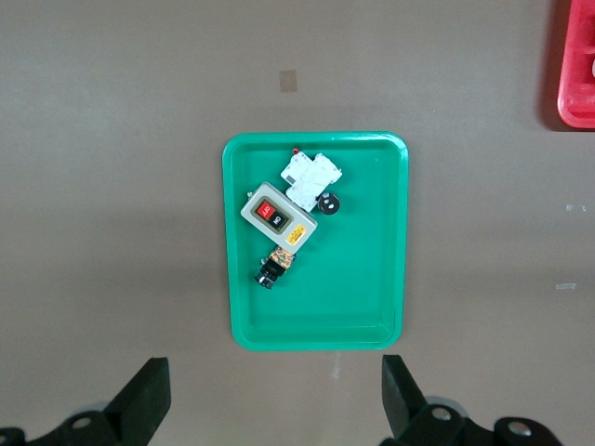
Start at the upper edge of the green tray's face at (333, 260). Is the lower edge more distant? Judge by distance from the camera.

yes

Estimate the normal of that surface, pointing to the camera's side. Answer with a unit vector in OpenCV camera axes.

[-0.01, 0.19, -0.98]

